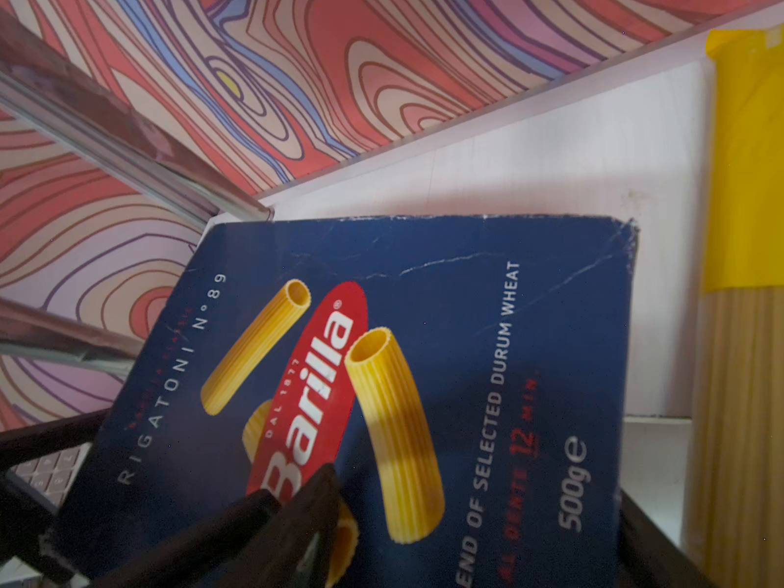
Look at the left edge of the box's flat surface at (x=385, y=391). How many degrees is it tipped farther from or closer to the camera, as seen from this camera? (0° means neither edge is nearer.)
31 degrees farther
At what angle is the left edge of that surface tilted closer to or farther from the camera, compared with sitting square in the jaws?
20 degrees farther
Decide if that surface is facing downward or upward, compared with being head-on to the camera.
Up
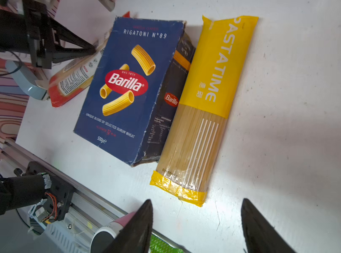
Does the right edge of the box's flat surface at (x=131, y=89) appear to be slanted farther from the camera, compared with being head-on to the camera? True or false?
False
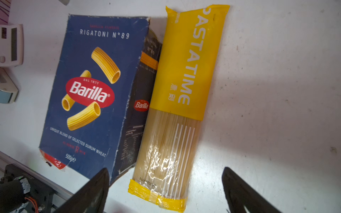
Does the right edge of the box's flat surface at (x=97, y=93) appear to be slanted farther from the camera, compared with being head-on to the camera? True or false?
False
